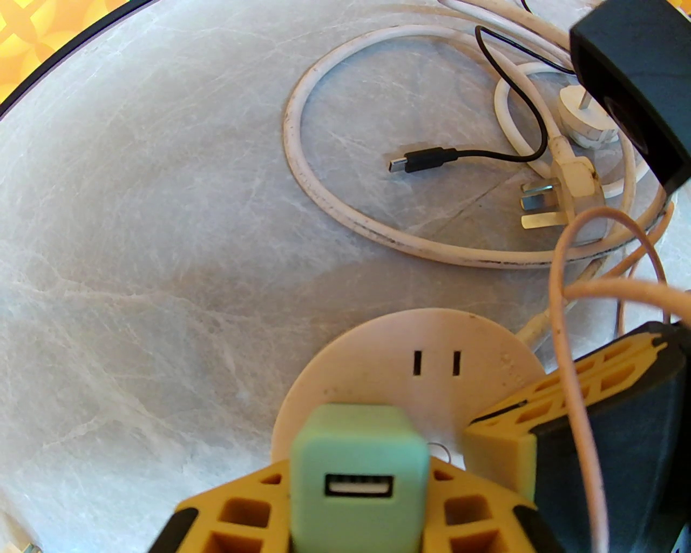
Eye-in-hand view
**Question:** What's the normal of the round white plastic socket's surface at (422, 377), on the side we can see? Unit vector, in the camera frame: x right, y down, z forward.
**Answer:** [0.01, -0.13, -0.99]

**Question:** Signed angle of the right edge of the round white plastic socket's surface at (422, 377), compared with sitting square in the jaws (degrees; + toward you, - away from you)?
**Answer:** 2

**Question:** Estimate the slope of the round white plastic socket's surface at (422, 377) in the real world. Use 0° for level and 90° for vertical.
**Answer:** 1°

